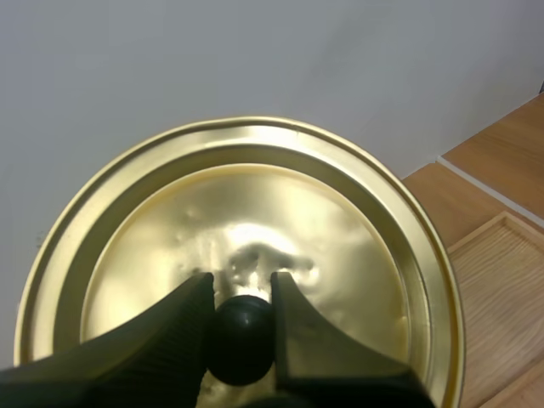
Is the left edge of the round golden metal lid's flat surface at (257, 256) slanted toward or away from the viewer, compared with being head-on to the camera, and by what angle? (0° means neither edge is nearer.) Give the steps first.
Normal (right, down, forward): x=0.00, y=-0.15, z=-0.99
Result: 2 deg away from the viewer
